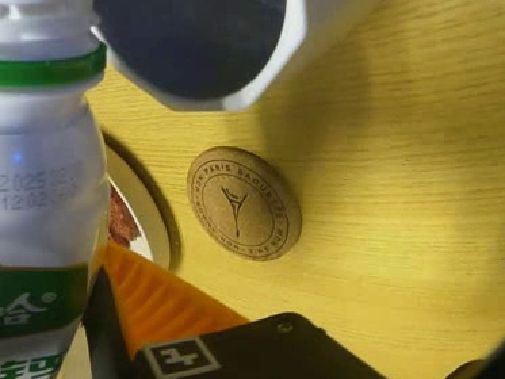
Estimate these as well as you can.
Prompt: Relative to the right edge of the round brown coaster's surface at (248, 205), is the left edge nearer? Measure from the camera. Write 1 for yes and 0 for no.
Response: 0

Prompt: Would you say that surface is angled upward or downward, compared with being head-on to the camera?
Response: down

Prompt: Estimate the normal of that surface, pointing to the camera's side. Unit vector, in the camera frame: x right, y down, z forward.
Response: (-0.60, 0.48, -0.64)

